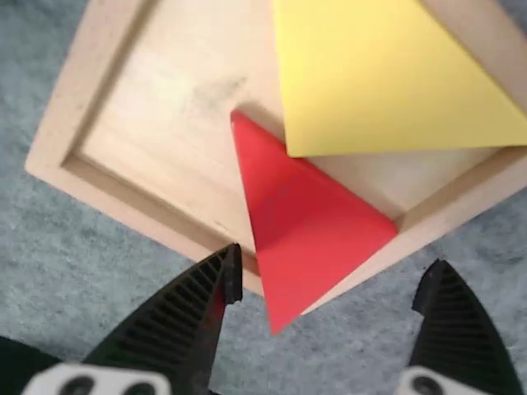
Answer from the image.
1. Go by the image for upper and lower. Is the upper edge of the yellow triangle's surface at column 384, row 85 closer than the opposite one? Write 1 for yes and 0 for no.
1
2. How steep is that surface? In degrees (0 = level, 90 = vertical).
2°
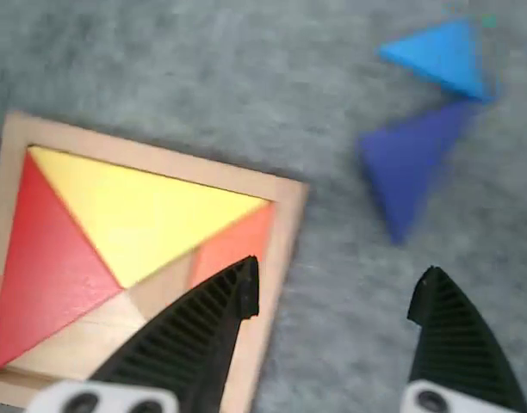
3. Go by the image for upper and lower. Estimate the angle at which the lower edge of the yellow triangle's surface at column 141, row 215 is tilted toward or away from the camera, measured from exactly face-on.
9° away
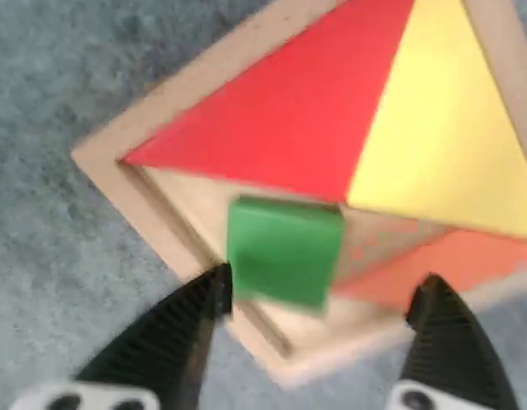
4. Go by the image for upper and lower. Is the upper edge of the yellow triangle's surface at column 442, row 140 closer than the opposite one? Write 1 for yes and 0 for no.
1
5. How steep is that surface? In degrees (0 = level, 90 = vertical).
2°
